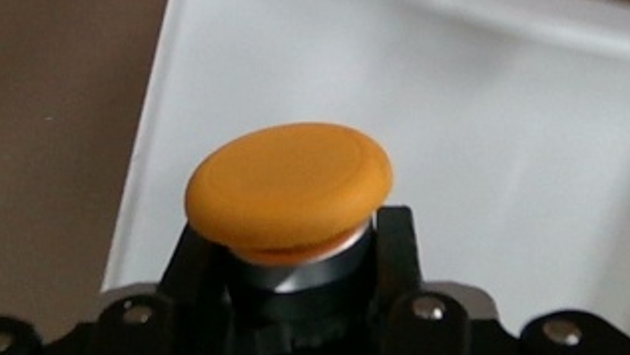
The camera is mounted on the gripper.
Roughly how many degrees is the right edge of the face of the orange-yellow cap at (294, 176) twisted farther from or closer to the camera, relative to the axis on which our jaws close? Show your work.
Normal (right, down, forward): (-0.07, -0.81, -0.58)
Line between the fingertips: (1.00, -0.01, -0.04)
Result: Closer by 2 deg
